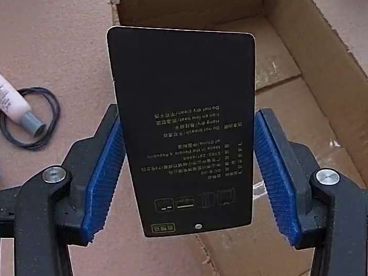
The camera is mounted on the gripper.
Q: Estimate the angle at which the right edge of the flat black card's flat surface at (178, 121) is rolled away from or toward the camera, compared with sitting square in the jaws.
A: 11 degrees away
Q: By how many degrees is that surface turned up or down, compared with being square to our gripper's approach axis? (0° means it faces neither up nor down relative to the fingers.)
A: 1 degree down
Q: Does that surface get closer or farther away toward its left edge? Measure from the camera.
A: Closer
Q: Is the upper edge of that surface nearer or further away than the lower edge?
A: Nearer
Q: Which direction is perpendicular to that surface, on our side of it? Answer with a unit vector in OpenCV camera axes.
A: (0.18, 0.57, -0.80)
